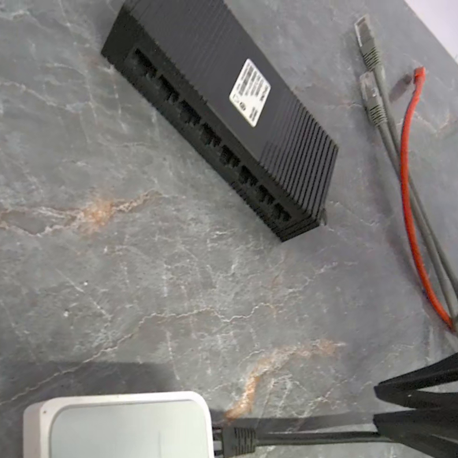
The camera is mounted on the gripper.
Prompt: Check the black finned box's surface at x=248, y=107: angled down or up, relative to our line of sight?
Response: up

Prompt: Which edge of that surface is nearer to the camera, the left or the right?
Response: the left edge

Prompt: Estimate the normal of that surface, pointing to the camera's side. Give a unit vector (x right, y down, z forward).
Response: (0.66, -0.37, -0.66)

